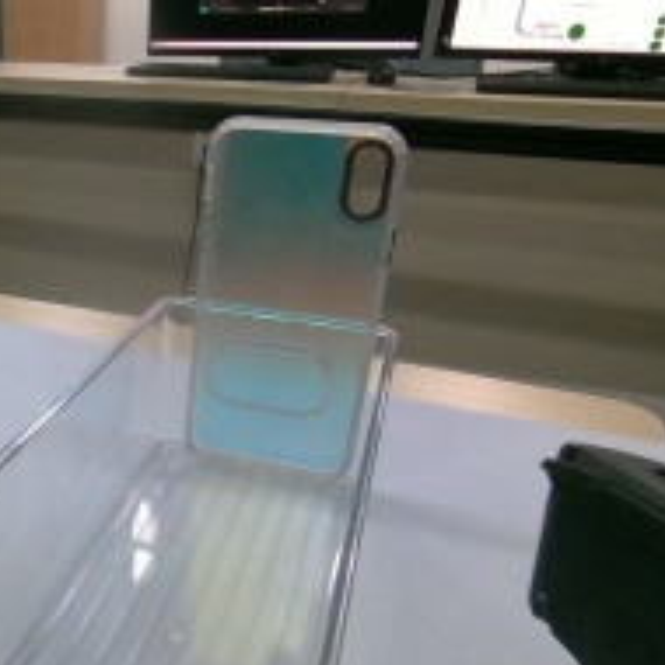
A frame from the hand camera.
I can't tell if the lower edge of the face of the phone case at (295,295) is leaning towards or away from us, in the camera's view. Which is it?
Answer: Away from us.
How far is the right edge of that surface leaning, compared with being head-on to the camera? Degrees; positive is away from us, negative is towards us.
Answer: -7
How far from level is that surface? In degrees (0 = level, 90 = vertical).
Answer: 89°.
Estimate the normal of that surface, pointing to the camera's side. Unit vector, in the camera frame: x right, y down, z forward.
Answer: [-0.08, 0.33, -0.94]
